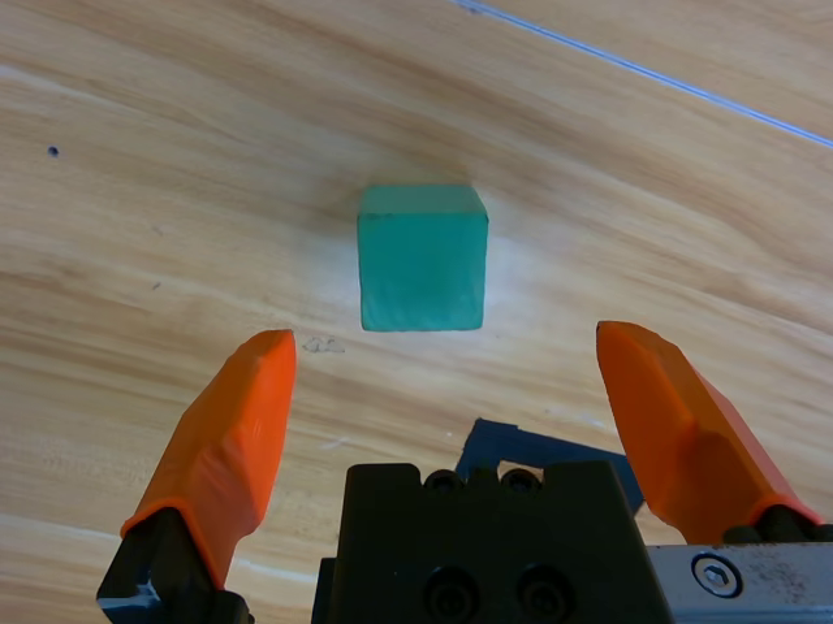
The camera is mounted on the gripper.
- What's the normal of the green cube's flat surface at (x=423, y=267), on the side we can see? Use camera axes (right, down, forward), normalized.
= (0.01, 0.42, -0.91)
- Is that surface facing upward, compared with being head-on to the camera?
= No
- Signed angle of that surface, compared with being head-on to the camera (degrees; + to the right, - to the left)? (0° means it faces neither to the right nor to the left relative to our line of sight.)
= 1
